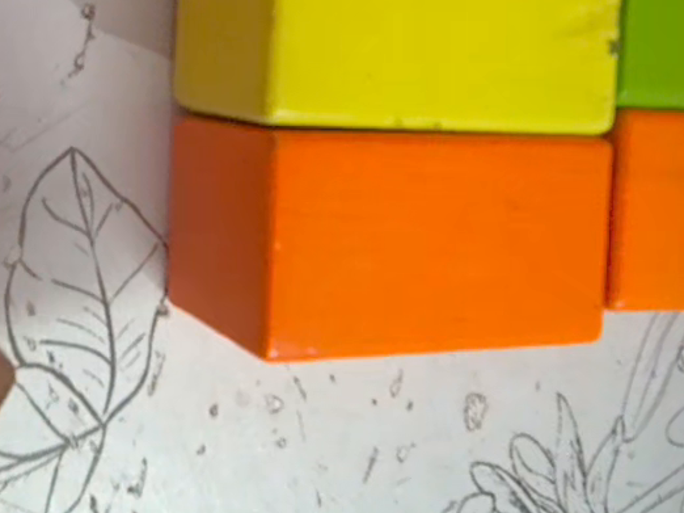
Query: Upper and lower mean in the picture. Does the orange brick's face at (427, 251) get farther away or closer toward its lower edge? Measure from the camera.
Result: Farther away.
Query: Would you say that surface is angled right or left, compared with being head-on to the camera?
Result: Right.
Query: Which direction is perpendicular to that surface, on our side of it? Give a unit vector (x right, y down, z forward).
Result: x=0.58, y=0.19, z=-0.79
